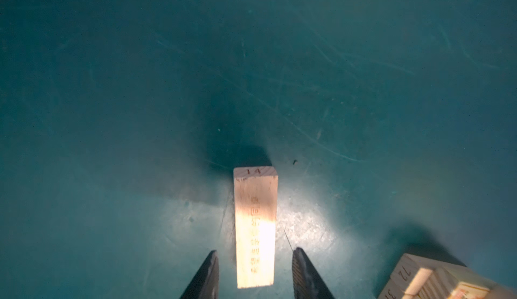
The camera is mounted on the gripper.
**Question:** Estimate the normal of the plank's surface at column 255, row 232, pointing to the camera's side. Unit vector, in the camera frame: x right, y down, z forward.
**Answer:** [0.14, 0.27, -0.95]

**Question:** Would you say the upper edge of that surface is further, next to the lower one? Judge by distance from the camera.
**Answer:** no

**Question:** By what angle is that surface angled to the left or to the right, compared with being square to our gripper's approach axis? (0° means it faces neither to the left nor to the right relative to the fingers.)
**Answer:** to the right by 6 degrees

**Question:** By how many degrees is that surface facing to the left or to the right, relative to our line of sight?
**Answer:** to the right by 9 degrees

